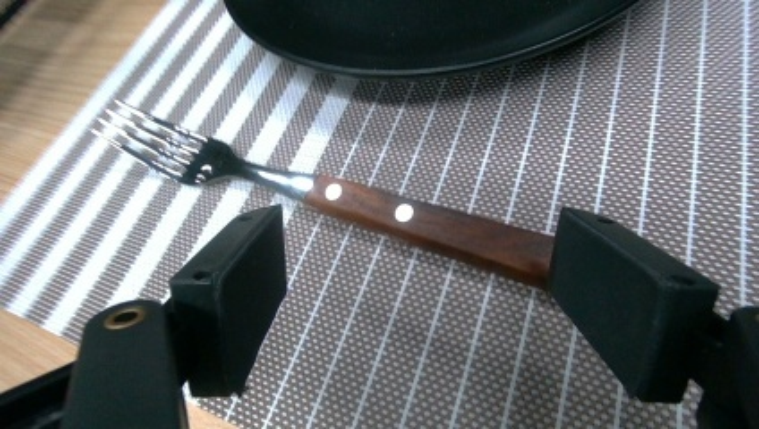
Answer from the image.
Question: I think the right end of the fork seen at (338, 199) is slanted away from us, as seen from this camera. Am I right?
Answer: No

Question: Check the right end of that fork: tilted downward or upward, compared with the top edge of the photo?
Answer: Down

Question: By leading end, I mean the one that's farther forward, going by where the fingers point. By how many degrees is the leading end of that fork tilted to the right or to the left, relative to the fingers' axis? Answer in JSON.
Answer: {"direction": "left", "degrees": 60}

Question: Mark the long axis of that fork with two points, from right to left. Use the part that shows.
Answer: (552, 263) and (95, 126)

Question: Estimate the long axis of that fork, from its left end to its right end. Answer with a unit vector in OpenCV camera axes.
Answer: [0.87, 0.26, -0.43]

